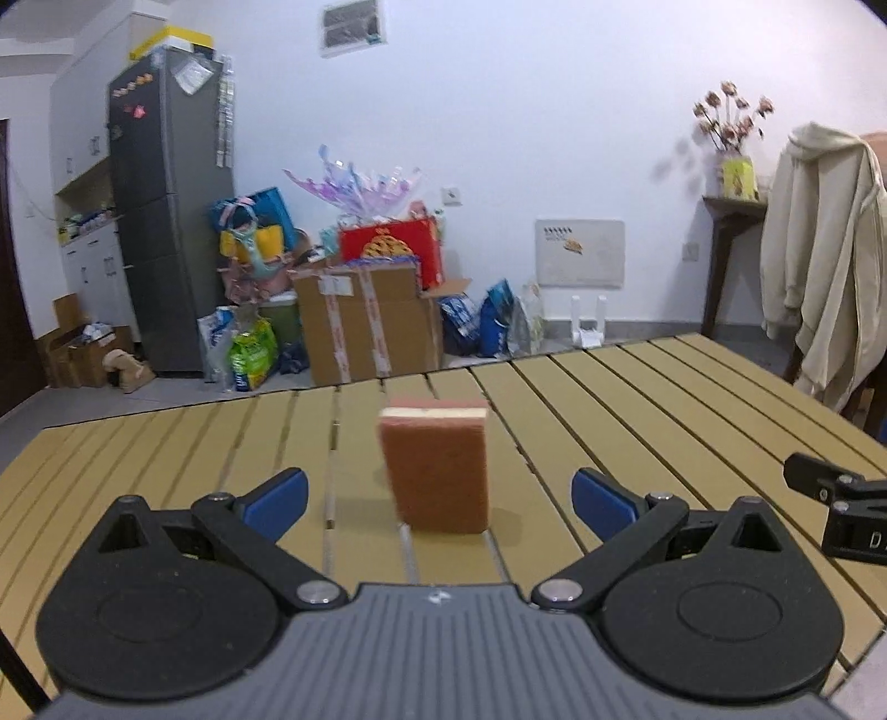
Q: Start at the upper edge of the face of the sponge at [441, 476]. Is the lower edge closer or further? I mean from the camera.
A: further
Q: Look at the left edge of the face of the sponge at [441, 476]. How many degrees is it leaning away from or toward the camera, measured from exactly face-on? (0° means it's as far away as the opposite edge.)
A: away from the camera by 13°
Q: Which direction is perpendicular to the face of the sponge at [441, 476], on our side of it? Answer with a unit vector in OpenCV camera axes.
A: (-0.17, 0.39, -0.91)
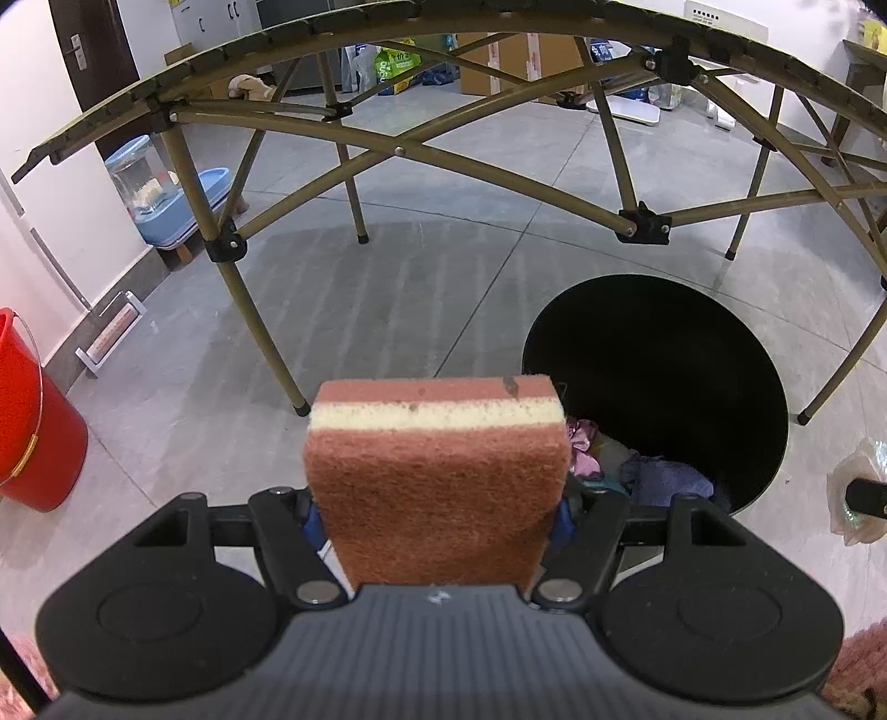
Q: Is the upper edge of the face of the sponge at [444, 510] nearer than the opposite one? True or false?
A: true
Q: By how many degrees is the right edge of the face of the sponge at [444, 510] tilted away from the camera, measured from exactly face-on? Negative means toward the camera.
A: 3
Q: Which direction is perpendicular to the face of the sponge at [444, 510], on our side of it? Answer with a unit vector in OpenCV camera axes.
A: (0.03, 0.47, -0.88)
